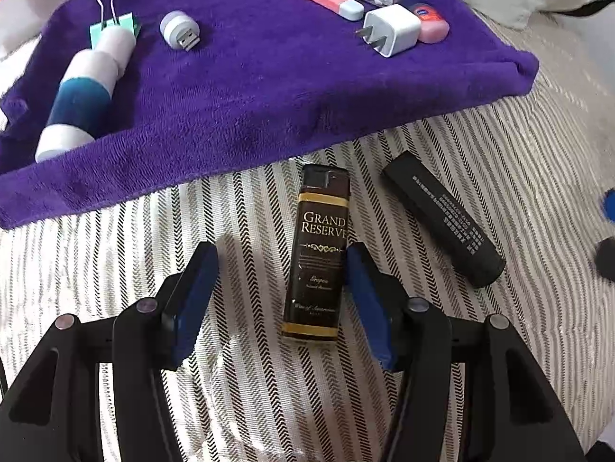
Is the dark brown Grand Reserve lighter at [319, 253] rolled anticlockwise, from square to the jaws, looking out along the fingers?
nope
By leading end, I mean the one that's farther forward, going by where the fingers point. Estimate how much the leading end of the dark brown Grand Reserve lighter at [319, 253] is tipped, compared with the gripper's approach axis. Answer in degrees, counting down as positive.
-50
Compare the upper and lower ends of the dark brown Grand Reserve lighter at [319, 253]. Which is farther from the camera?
upper
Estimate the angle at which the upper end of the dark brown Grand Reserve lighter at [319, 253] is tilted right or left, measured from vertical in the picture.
right by 6°
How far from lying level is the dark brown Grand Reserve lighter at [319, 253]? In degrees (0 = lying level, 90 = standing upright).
2°
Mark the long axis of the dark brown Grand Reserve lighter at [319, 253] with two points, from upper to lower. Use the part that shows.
[326, 165] and [308, 340]
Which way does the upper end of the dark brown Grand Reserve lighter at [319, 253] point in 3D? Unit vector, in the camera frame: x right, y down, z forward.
[0.10, -0.96, 0.25]
